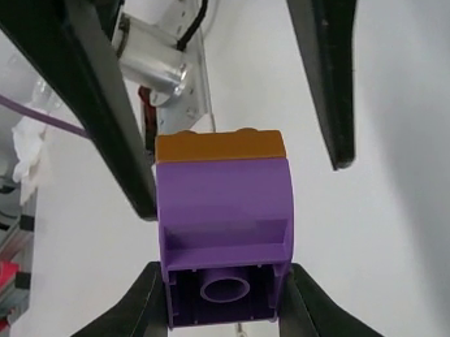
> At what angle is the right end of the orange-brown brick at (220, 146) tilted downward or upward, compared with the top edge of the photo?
3° upward
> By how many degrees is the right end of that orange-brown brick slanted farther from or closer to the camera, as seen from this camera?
5° farther from the camera
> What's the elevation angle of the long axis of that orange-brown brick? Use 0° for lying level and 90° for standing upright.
56°
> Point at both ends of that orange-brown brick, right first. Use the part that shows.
(285, 143) and (154, 149)
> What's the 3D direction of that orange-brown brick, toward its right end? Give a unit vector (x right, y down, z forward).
[0.99, -0.05, 0.10]
